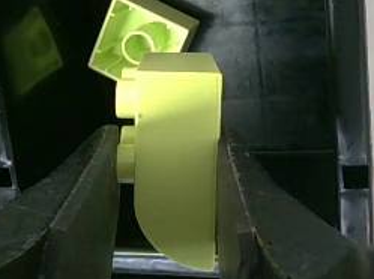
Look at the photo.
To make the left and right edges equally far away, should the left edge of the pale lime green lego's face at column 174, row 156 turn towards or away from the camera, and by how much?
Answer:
0 degrees
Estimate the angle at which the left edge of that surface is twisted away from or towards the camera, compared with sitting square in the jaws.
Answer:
Towards by 2 degrees
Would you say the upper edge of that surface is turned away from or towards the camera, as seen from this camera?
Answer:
Towards
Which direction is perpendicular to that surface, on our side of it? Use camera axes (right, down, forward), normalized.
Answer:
x=0.01, y=0.30, z=-0.95
